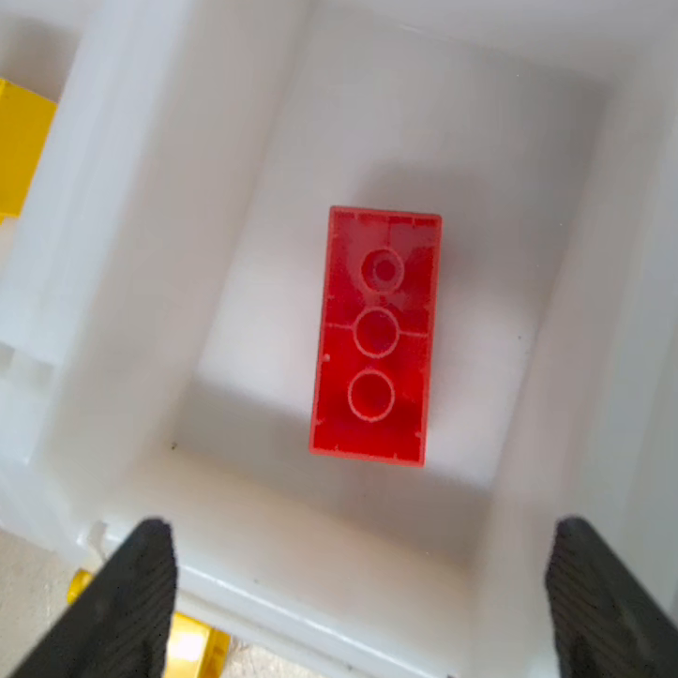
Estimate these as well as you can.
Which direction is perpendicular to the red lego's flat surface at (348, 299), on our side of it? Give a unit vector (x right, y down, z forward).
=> [-0.10, 0.10, -0.99]
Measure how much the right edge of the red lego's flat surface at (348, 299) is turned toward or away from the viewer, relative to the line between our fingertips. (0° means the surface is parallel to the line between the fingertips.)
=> Toward by 3 degrees
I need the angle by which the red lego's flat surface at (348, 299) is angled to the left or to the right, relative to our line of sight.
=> Left by 5 degrees
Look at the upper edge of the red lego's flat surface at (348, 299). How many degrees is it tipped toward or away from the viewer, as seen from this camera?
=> Toward by 3 degrees
